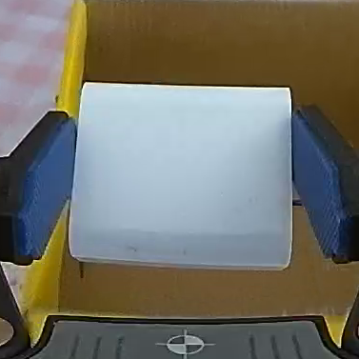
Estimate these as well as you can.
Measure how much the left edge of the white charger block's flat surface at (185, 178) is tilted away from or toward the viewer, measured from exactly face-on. Away from the viewer by 5 degrees
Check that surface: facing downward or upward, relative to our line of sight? Upward
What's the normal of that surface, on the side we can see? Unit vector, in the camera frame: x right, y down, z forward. x=-0.09, y=-0.28, z=-0.96
